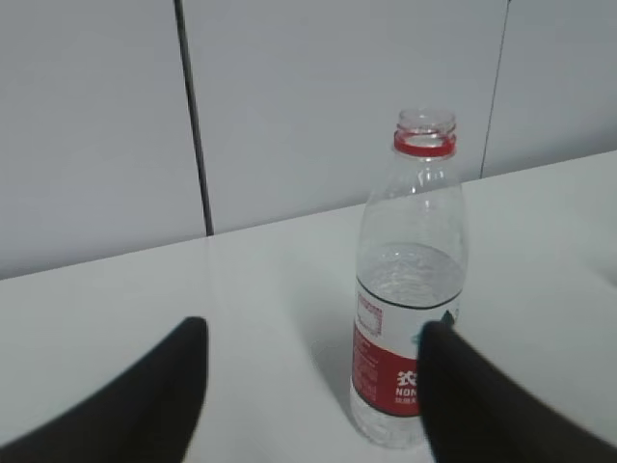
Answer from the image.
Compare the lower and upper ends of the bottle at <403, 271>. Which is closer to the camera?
upper
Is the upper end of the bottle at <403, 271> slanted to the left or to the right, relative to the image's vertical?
right
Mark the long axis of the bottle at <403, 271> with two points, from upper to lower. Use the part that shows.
<431, 109> and <374, 443>
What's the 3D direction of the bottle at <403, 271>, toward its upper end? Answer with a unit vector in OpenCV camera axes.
[0.09, -0.92, -0.37]
